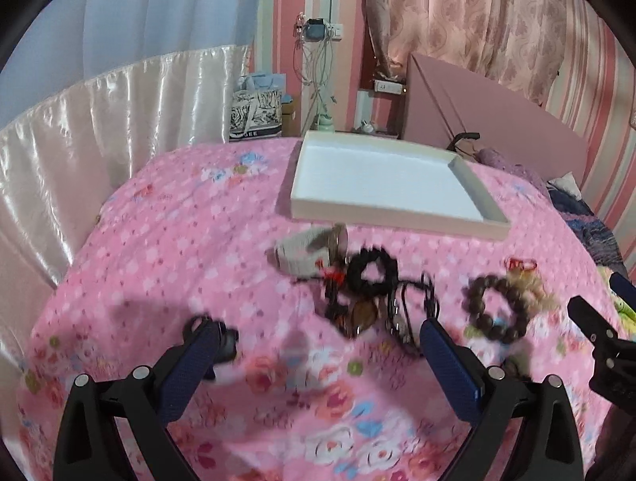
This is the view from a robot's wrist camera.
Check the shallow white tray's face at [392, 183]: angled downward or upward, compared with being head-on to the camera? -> up
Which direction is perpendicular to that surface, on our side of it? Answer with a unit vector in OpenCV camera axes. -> (0.05, -0.70, -0.72)
